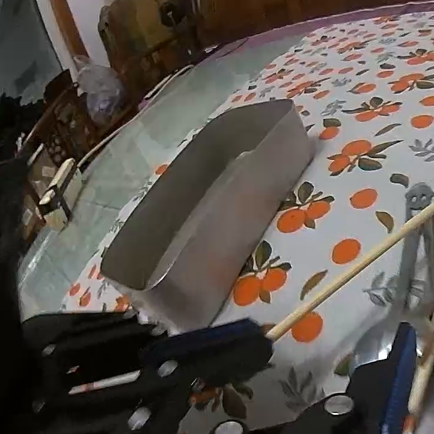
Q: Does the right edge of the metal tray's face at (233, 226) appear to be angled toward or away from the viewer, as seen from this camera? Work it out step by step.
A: Normal (right, down, forward): (0.62, 0.05, -0.78)
Result: away
